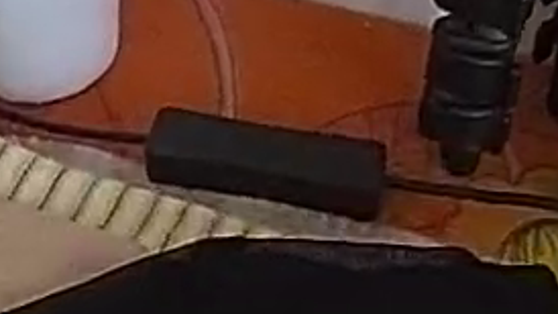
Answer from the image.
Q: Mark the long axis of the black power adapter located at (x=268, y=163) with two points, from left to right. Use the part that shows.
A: (x=145, y=143) and (x=391, y=184)
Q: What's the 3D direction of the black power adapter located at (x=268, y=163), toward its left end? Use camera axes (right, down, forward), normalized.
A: [-0.99, -0.15, 0.07]
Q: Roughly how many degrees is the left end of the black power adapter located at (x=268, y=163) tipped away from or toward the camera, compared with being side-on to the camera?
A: away by 5°
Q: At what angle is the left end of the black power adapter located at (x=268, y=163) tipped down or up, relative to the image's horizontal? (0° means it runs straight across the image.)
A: up by 10°
